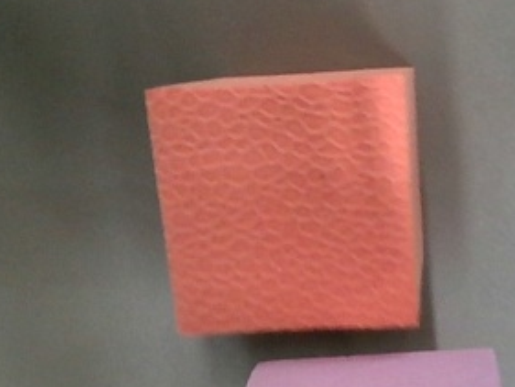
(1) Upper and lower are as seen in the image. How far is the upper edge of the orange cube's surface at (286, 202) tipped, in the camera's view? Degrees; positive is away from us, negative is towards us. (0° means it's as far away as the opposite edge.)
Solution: -11
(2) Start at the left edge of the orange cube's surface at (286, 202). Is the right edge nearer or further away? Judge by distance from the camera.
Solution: Nearer.
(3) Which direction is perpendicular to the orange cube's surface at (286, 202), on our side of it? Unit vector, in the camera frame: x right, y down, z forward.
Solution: (-0.25, 0.17, -0.95)
